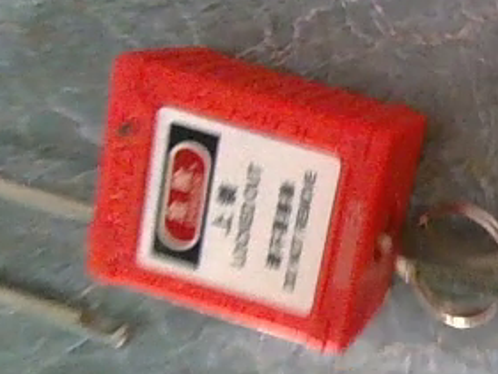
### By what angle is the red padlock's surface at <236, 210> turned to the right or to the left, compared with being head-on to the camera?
To the left by 29 degrees

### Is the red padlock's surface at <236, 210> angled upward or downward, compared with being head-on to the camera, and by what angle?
Downward by 18 degrees

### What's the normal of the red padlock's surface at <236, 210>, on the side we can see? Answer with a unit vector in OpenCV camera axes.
[-0.46, 0.24, -0.85]

